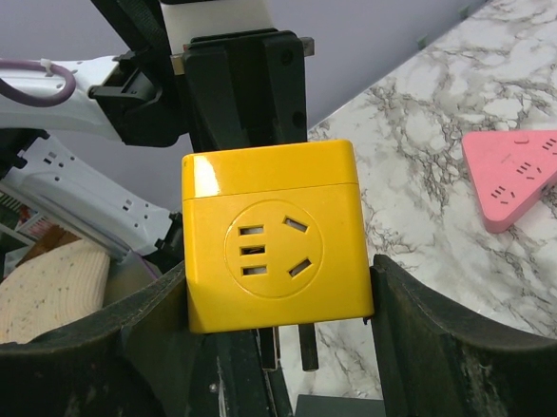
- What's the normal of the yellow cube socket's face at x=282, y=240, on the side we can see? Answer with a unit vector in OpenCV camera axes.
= x=-0.07, y=-0.27, z=-0.96
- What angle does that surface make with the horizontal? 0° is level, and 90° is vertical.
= 39°.
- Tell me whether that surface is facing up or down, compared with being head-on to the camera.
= Up.
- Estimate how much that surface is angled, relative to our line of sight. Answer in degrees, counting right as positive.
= -3
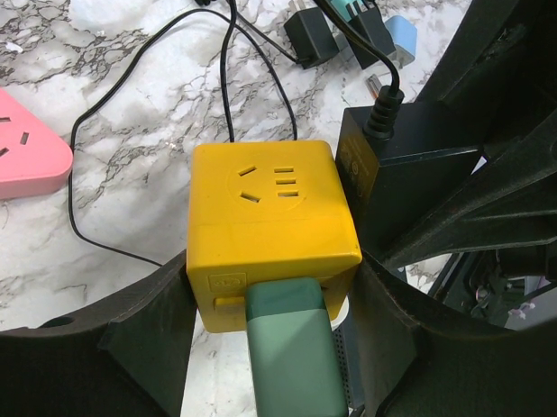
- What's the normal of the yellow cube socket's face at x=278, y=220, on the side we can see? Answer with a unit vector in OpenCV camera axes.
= x=0.05, y=-0.64, z=-0.77
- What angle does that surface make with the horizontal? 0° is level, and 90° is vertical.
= 41°.
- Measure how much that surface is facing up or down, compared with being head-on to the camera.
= Up by 38°.
